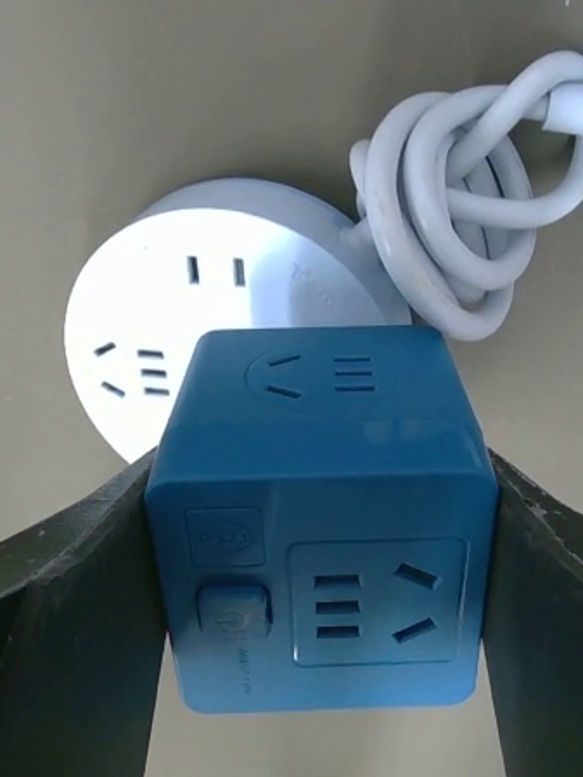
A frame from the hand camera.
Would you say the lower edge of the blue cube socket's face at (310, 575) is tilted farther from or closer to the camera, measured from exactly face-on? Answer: Farther
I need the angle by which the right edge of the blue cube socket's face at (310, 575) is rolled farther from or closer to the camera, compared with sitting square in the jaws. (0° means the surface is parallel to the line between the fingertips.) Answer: 1° farther
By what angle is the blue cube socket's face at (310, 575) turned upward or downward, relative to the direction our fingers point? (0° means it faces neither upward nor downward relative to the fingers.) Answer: 29° up
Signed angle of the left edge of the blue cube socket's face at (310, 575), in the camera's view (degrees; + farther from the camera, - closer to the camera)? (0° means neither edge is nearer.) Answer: 1
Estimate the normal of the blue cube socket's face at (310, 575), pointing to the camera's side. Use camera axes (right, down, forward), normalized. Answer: x=-0.04, y=0.39, z=-0.92
